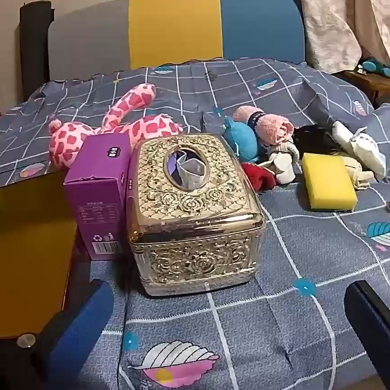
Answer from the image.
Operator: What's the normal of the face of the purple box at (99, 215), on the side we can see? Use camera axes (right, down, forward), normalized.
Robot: (0.11, 0.60, -0.80)
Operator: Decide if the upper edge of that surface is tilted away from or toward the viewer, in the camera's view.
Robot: Toward the viewer
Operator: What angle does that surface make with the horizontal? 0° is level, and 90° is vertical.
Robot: 90°
